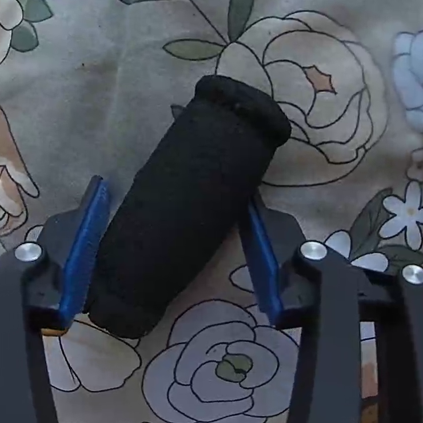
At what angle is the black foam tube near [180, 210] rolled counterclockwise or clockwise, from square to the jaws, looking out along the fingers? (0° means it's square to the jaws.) clockwise by 34 degrees
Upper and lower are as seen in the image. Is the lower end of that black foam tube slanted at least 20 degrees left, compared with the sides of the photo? yes
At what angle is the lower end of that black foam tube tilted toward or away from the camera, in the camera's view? away by 8 degrees
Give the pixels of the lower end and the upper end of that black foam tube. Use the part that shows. [101, 328] and [254, 86]
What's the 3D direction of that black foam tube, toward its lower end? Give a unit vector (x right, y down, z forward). [-0.52, 0.85, 0.07]
